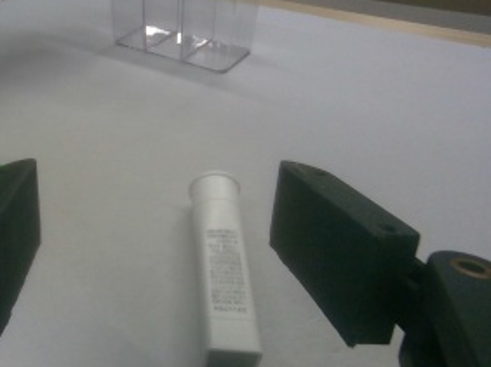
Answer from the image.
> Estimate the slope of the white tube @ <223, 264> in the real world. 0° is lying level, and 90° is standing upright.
1°
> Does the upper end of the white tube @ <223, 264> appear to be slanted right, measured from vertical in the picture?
no
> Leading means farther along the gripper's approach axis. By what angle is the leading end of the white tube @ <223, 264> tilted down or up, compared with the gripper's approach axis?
25° up
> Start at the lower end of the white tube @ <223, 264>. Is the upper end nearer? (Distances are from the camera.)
no
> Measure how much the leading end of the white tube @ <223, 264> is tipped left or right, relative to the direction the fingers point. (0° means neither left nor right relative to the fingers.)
5° right
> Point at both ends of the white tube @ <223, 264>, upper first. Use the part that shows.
<210, 175> and <238, 366>
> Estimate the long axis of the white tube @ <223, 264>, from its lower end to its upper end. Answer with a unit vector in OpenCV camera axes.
[-0.16, -0.71, 0.69]
